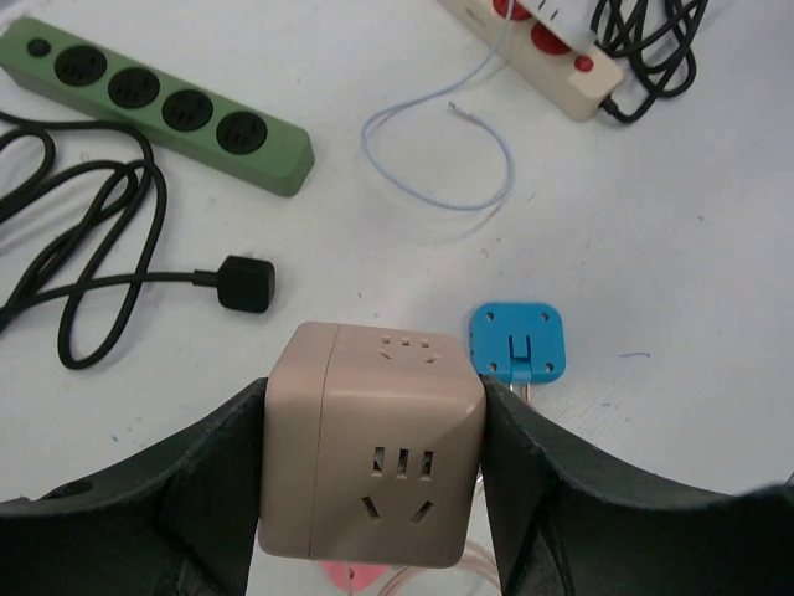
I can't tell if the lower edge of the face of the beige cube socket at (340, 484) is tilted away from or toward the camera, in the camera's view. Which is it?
away

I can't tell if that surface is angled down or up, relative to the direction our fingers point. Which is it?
up

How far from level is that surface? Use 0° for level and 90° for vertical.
27 degrees

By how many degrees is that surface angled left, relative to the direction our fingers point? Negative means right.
-2

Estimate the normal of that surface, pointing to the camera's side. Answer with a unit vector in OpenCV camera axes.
[0.02, 0.17, -0.99]

